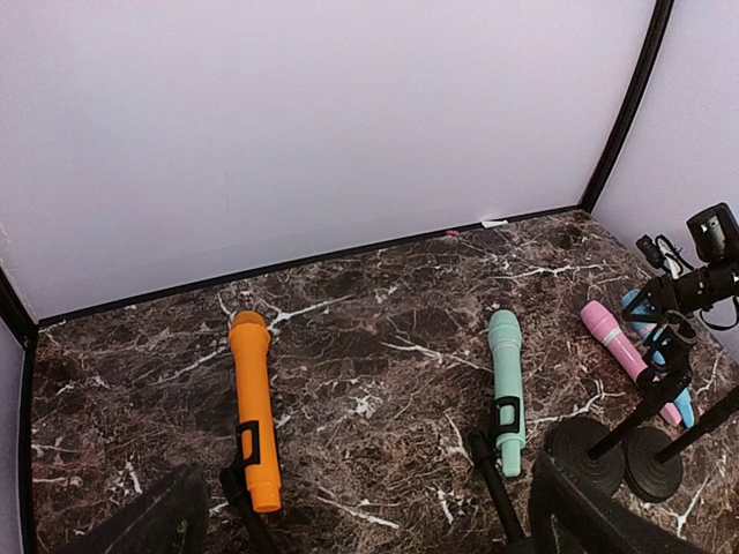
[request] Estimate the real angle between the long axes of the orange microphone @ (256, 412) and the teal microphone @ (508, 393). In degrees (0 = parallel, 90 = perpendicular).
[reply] 26 degrees
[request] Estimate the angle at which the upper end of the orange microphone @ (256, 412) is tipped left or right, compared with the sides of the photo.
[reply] 6 degrees left
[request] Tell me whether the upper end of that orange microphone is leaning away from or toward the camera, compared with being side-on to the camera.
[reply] away from the camera
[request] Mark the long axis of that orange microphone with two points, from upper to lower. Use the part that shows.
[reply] (247, 311) and (269, 512)
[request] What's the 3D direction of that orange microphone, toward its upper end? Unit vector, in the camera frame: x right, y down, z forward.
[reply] (-0.26, -0.66, 0.71)
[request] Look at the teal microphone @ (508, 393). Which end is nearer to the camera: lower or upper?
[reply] the lower end
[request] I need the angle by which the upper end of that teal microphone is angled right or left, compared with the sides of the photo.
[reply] 3 degrees left
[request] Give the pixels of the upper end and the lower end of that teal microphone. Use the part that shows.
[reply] (502, 310) and (510, 476)
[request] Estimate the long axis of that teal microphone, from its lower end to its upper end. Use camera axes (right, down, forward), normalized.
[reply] (0.19, -0.61, 0.77)
